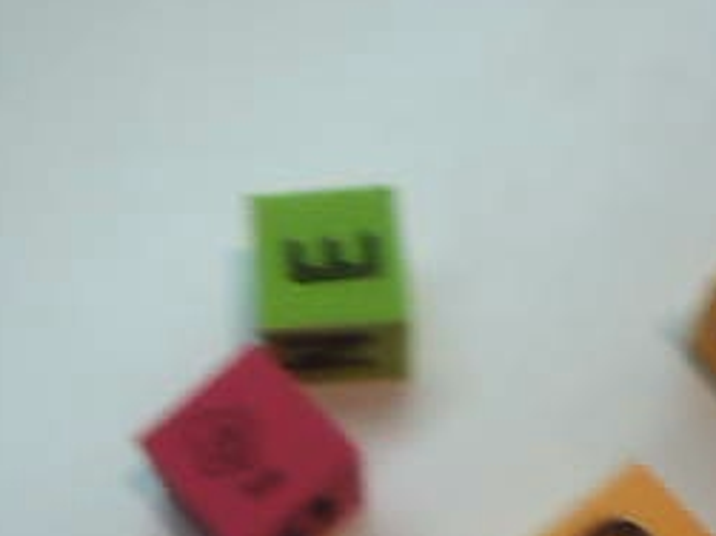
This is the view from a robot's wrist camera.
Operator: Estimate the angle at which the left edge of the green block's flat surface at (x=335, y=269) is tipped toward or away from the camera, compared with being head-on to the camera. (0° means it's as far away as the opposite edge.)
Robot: Away by 2°
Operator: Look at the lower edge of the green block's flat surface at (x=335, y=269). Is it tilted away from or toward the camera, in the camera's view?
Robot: Toward
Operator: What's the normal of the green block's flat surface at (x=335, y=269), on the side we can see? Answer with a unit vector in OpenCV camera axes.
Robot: (-0.02, -0.45, -0.89)
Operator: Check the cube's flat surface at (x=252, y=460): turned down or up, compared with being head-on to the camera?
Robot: Up
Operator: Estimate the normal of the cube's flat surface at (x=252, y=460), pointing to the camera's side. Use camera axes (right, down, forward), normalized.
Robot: (-0.02, -0.45, -0.89)
